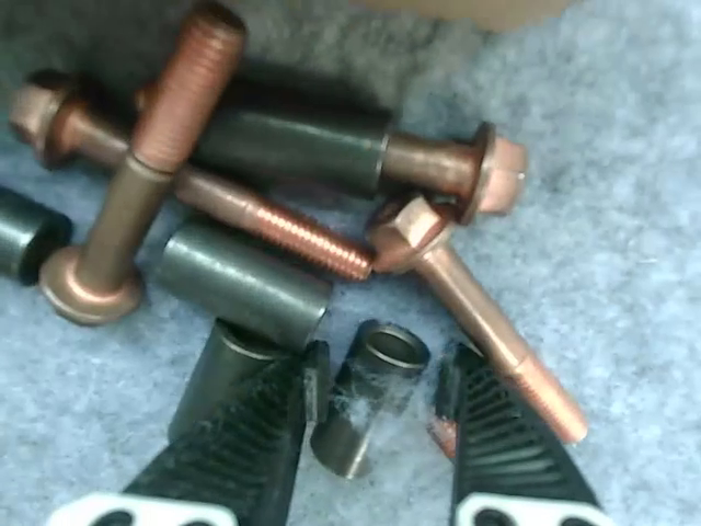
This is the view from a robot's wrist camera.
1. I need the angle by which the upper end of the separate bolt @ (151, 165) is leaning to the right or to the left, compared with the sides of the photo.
25° to the right
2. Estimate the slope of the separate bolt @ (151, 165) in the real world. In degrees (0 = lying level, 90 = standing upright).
9°
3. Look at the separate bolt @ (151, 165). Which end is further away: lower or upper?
the lower end
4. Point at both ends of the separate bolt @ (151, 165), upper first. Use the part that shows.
(226, 9) and (77, 322)
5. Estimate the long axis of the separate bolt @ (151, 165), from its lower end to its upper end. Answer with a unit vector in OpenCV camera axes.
[0.55, -0.68, -0.48]
